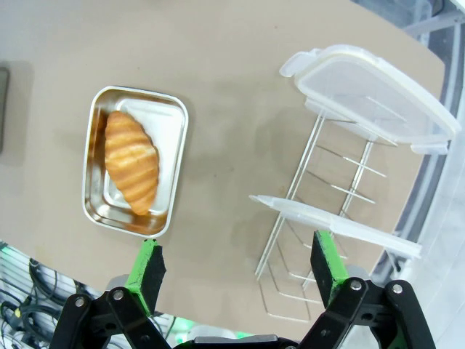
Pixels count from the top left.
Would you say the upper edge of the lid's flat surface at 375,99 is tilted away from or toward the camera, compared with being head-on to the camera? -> Toward the camera
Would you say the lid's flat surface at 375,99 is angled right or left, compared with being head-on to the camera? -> Left
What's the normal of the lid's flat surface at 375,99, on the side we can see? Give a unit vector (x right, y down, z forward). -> (-0.37, 0.93, 0.07)
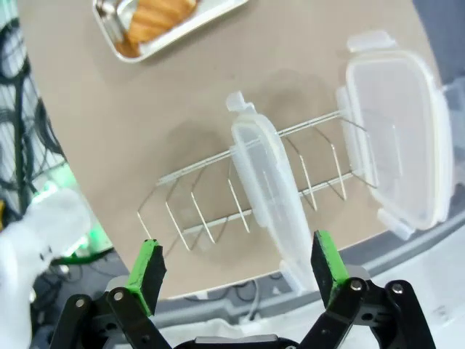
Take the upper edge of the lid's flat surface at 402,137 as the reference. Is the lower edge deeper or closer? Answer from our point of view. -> Deeper
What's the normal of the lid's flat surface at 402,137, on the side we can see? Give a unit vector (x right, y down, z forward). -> (-0.94, 0.34, 0.02)
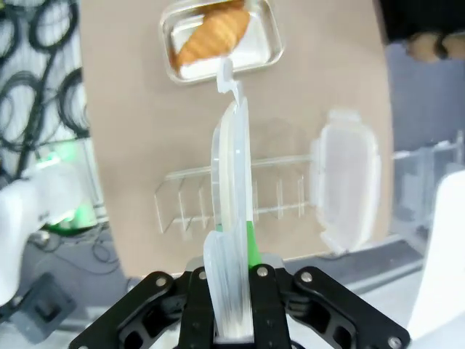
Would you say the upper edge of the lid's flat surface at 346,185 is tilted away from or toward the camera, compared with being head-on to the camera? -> Toward the camera
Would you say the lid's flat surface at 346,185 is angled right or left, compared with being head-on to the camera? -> Left
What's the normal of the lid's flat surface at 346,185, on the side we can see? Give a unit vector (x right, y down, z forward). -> (-0.98, 0.10, -0.16)
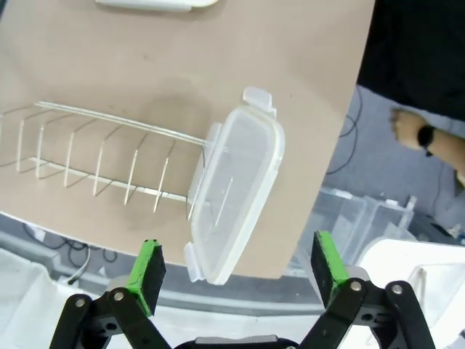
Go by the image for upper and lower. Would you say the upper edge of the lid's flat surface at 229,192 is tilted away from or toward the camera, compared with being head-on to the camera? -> Away from the camera
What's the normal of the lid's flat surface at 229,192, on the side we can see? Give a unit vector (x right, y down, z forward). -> (-0.90, -0.24, -0.36)
